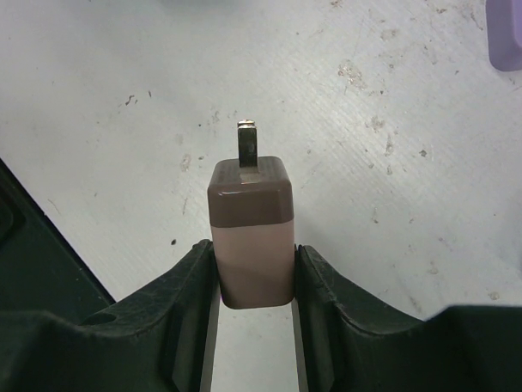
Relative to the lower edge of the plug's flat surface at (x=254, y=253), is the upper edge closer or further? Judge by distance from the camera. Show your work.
Normal (right, down, forward): (0.04, 0.34, -0.94)
Result: Closer
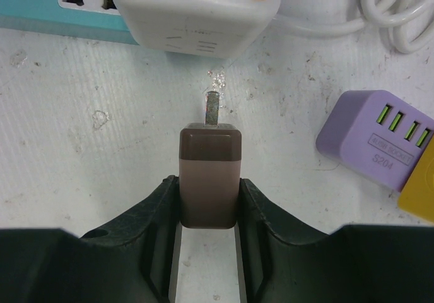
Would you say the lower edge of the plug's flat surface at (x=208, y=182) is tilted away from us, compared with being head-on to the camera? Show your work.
Normal (right, down, forward): (0.05, 0.21, -0.98)
Result: Yep
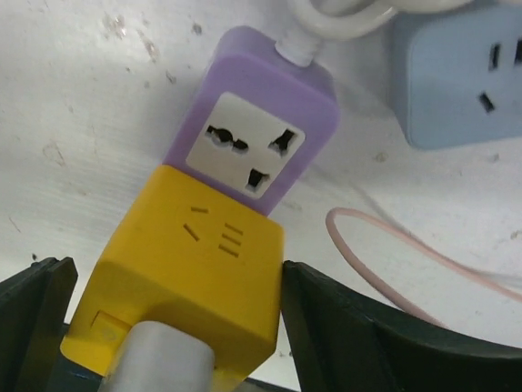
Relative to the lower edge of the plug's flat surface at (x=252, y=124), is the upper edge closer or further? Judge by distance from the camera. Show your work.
Normal (right, down, forward): (-0.02, 0.53, -0.85)
Result: Closer
